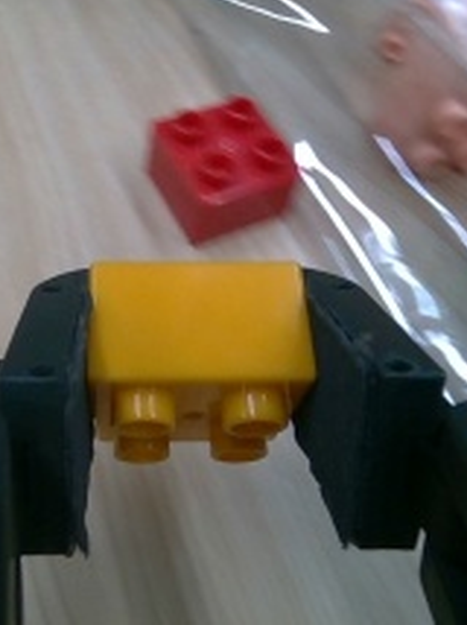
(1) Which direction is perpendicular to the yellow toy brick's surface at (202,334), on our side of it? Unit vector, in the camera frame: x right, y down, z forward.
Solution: x=0.14, y=-0.45, z=-0.88
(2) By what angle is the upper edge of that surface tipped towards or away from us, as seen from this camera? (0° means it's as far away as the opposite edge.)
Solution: 25 deg away
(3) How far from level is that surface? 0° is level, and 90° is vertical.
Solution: 5 deg
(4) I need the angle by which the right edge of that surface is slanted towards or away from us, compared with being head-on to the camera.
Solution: 6 deg away
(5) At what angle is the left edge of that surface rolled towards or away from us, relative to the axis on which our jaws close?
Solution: 0 deg
